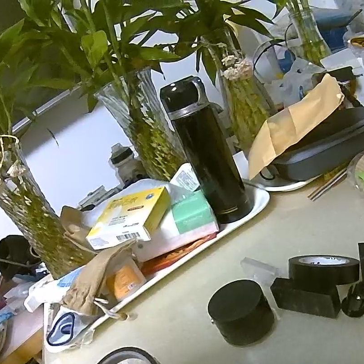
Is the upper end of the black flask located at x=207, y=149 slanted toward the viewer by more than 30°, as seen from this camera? no
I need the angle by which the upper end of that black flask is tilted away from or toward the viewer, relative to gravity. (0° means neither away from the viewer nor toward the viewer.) away from the viewer by 1°
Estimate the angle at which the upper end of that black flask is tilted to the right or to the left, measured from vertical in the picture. to the left by 24°
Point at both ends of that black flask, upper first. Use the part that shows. x=176, y=80 and x=237, y=219
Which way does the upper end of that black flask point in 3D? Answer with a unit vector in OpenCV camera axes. [-0.42, -0.87, -0.27]
